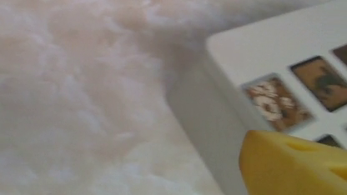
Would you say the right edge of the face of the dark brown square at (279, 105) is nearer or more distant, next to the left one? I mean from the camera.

More distant.

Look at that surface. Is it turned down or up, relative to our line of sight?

Up.

